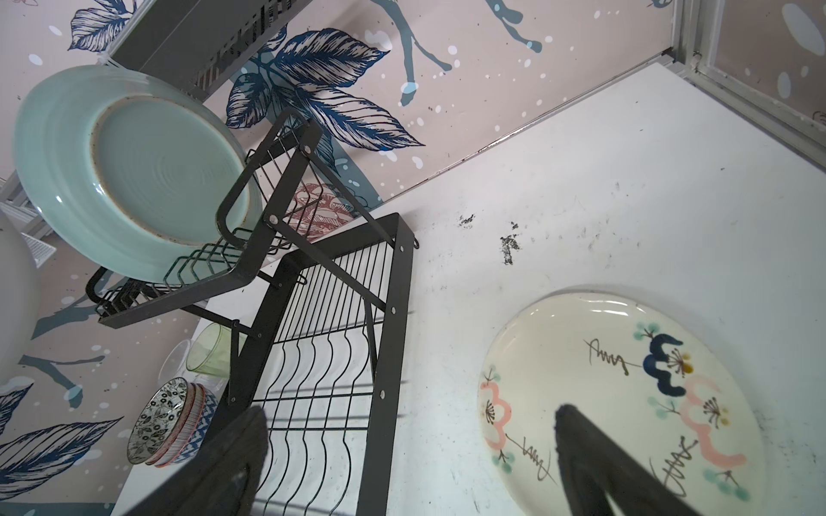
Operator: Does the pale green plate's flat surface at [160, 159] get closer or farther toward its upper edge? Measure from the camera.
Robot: Farther.
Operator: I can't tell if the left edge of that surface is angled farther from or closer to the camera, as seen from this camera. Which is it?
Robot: Closer.
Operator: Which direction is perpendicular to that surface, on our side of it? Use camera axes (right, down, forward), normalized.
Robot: (0.90, -0.18, -0.40)
